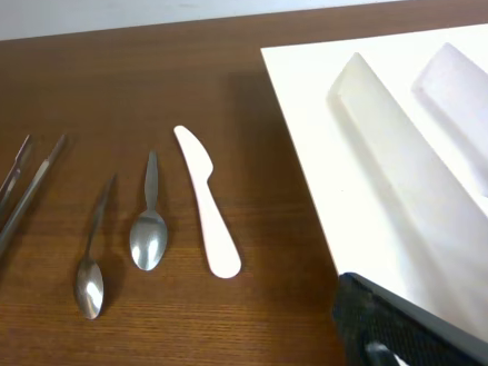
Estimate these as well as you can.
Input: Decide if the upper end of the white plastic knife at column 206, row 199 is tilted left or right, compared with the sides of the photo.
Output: left
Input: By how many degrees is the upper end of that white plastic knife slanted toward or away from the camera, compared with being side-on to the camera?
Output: 42° away
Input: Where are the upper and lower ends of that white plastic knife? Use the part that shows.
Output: column 186, row 123 and column 226, row 278
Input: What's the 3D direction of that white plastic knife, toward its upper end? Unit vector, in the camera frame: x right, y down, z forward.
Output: x=-0.26, y=-0.71, z=0.65
